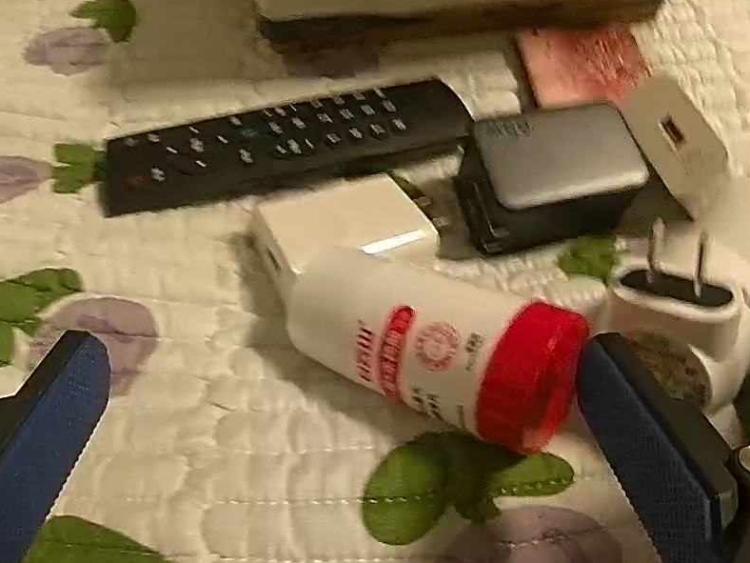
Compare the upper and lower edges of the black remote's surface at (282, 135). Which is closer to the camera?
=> Lower.
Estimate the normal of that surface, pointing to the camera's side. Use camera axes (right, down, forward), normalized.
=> (0.08, -0.53, -0.85)
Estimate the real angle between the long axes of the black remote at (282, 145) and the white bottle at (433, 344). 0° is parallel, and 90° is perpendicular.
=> 60 deg.
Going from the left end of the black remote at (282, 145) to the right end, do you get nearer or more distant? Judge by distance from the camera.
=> More distant.
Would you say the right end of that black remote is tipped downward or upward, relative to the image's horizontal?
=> Up.
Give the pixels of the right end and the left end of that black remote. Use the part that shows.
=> (467, 107) and (97, 187)
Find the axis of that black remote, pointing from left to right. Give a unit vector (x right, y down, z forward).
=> (0.93, -0.26, 0.26)
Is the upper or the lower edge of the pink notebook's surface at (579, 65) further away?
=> Upper.
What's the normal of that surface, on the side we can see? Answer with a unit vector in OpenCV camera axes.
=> (0.07, -0.33, -0.94)
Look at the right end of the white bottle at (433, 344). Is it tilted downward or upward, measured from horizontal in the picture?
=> Down.
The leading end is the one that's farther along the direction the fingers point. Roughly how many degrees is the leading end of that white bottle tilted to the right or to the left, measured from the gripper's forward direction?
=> Left by 47 deg.
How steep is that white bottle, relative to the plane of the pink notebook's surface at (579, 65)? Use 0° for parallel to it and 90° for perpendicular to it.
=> 28 deg.
